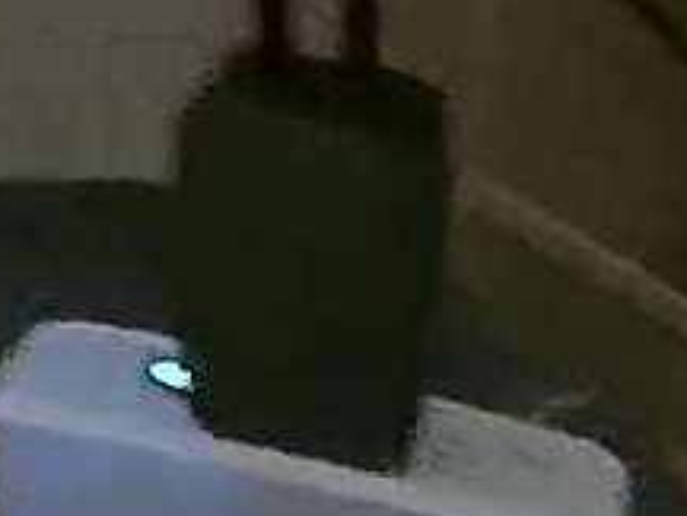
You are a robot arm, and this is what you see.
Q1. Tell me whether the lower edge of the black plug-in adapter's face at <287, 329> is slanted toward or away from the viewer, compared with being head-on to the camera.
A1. Away from the viewer

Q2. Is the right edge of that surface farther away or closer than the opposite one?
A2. Closer

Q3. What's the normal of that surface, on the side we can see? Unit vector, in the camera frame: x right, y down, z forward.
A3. [-0.18, 0.37, -0.91]

